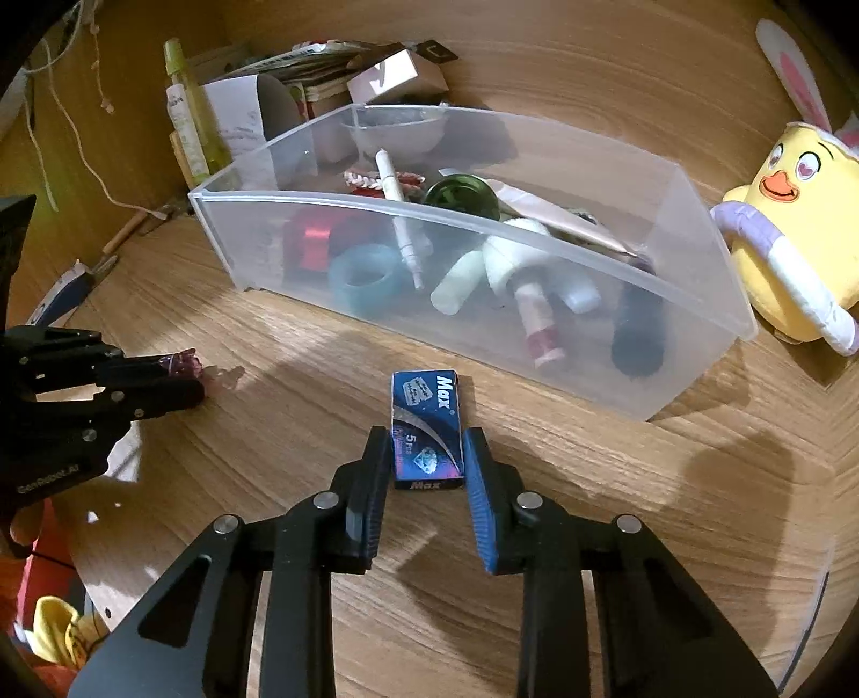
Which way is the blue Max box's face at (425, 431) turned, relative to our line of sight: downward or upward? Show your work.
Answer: Normal (right, down, forward): (0.00, -0.59, -0.81)
Result: up
